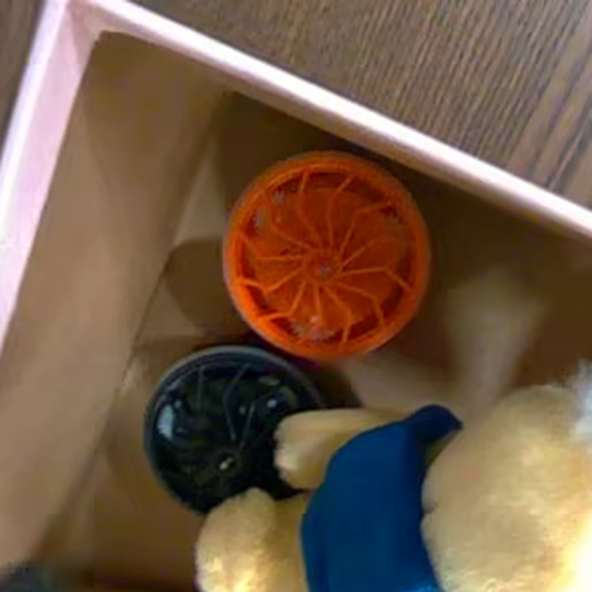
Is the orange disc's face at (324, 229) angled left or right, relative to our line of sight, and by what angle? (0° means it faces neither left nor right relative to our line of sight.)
left by 4 degrees
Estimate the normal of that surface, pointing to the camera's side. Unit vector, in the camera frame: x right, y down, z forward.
x=-0.12, y=0.08, z=-0.99
